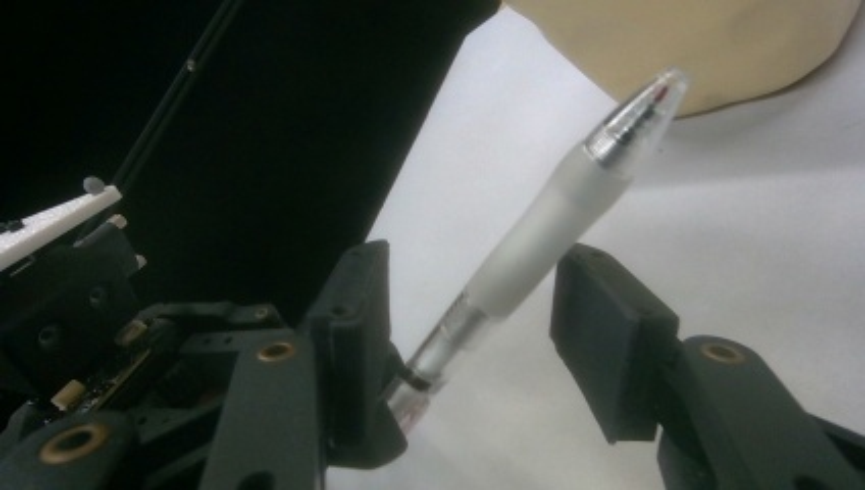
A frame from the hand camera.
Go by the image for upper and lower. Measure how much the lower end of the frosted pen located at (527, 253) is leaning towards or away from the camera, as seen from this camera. away by 38 degrees
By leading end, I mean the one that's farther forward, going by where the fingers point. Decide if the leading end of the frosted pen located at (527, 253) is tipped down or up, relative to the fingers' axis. down
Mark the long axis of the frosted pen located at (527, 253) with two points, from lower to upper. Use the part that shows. (388, 414) and (681, 73)
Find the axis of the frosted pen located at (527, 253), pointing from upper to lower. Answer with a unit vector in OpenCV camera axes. [-0.44, 0.67, 0.59]
